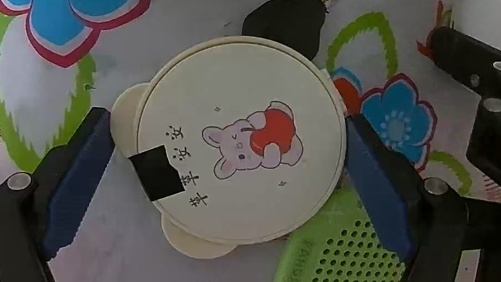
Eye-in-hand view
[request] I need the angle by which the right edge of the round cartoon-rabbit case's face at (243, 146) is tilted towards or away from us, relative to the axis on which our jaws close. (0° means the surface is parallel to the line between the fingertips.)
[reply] Towards us by 2°.
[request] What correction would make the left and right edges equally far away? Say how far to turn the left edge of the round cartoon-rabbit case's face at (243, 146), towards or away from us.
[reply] Turn it away from us by 2°.
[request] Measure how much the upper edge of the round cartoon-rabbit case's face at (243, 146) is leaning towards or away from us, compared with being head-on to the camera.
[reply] Towards us by 6°.
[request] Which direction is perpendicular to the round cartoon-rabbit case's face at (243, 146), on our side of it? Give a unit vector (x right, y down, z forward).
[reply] [0.06, 0.09, -0.99]
